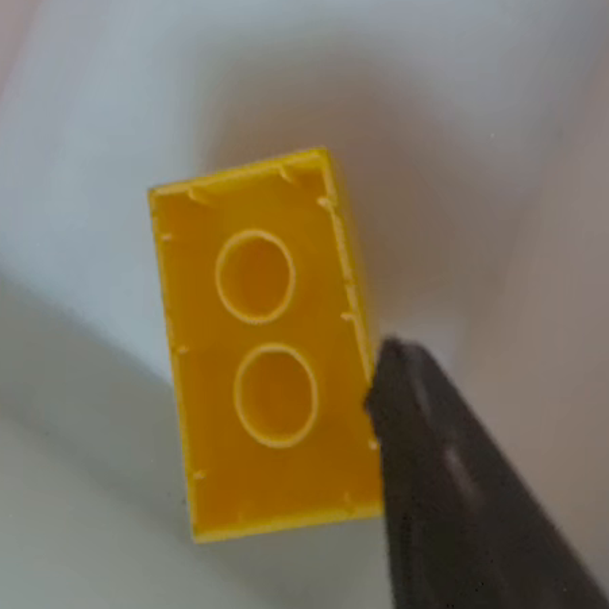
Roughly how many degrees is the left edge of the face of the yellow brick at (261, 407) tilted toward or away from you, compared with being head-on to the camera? 7° away
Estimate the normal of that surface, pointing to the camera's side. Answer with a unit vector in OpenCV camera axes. [-0.08, -0.01, -1.00]
